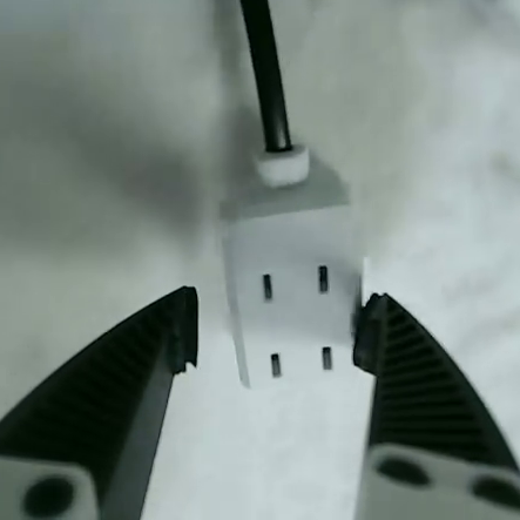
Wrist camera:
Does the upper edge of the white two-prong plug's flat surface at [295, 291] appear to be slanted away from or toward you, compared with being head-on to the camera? toward
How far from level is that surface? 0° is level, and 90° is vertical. 2°
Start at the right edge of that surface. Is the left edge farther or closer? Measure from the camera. closer
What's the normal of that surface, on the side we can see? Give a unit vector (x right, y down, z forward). x=0.08, y=0.48, z=-0.88
